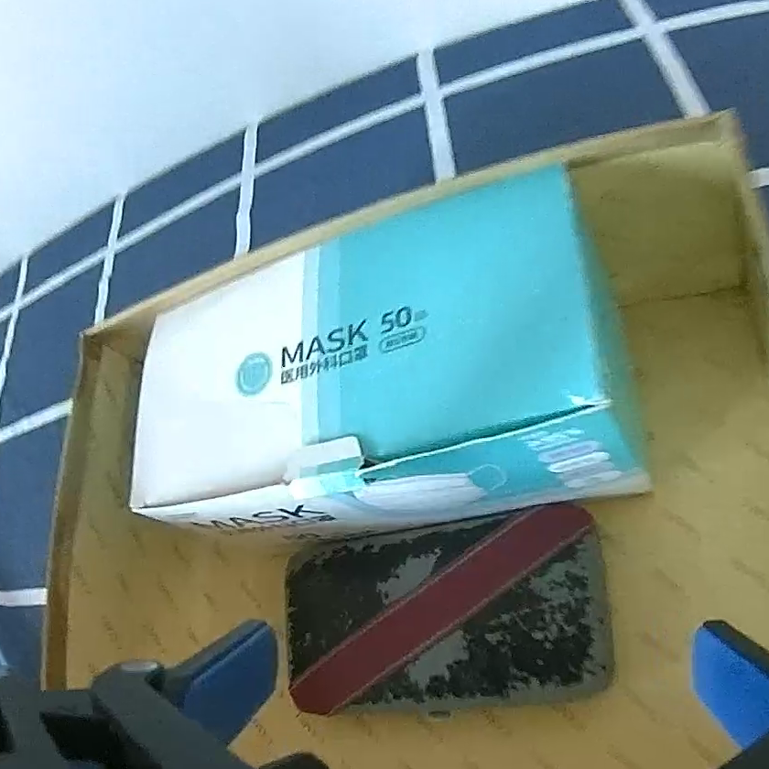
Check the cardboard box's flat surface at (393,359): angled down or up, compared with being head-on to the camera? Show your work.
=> Normal (right, down, forward): [-0.50, -0.34, -0.79]
Result: up
